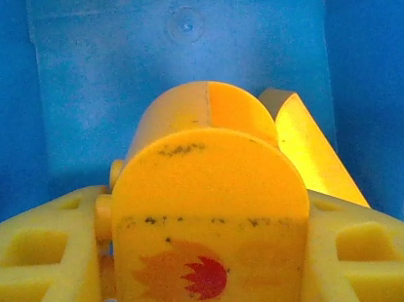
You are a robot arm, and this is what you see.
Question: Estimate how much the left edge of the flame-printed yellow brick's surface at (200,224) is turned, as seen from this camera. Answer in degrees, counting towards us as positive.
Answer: 3

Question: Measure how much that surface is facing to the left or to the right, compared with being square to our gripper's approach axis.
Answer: 2 degrees to the right

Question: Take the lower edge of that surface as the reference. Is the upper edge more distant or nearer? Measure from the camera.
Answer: Nearer

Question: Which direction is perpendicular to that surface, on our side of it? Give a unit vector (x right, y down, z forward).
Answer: [0.04, 0.46, -0.89]

